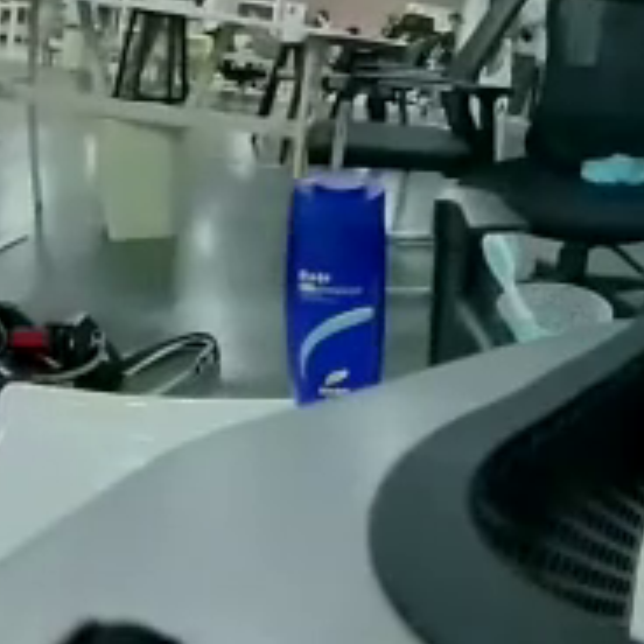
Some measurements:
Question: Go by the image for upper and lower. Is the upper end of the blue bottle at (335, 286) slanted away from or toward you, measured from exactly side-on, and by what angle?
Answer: toward me by 23 degrees

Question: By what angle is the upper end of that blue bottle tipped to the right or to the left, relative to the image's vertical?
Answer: 0 degrees

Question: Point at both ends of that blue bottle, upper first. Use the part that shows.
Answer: (339, 174) and (337, 403)

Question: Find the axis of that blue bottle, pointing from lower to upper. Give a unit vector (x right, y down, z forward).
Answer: [-0.01, -0.91, -0.42]

